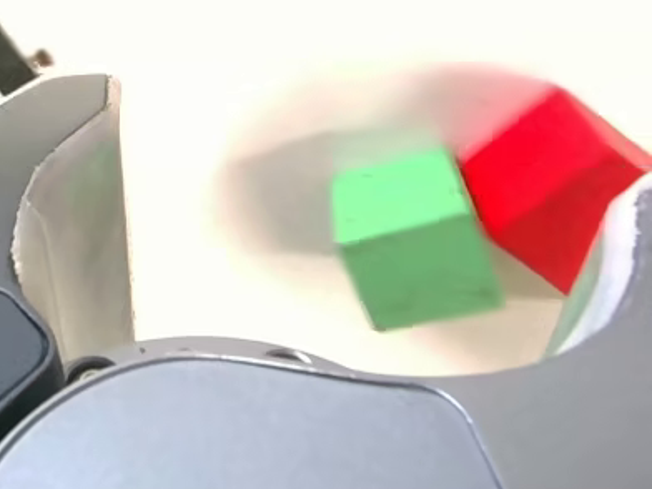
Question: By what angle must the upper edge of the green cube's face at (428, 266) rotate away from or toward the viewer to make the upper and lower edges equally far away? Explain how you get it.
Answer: Normal (right, down, forward): [0.00, 0.59, -0.80]
Result: turn it away from the viewer by 38°

